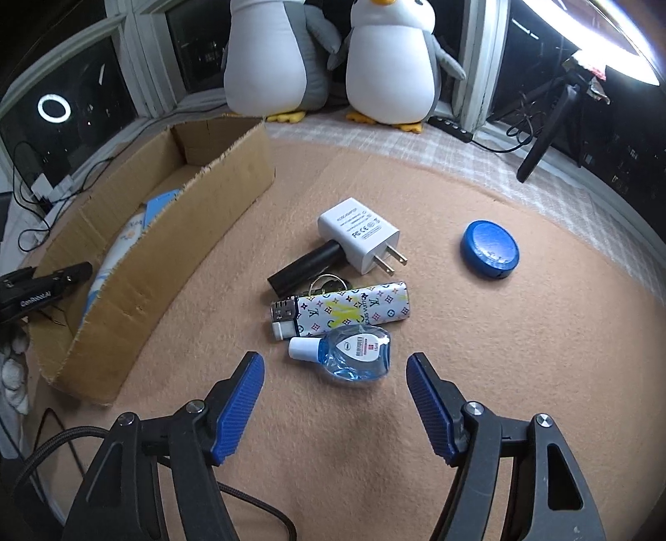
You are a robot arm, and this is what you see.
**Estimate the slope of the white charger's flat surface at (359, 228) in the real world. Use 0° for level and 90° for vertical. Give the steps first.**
Normal (right, down, forward): [-0.06, -0.56, -0.83]
Up: [-0.04, -0.55, -0.83]
Result: 1°

